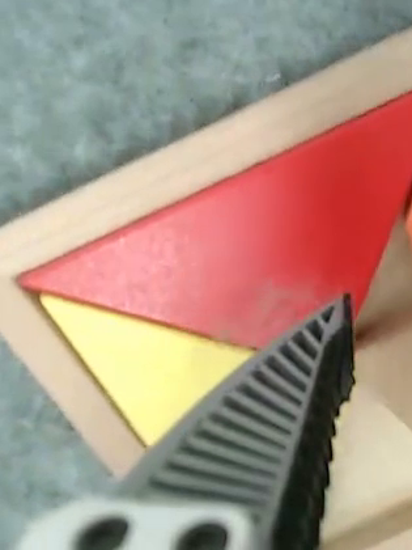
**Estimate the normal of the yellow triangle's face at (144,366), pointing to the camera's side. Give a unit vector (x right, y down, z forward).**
x=-0.28, y=0.51, z=-0.81

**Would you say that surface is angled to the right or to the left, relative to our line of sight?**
Left.

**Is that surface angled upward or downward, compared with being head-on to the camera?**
Down.

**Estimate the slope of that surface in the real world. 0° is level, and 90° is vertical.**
1°.

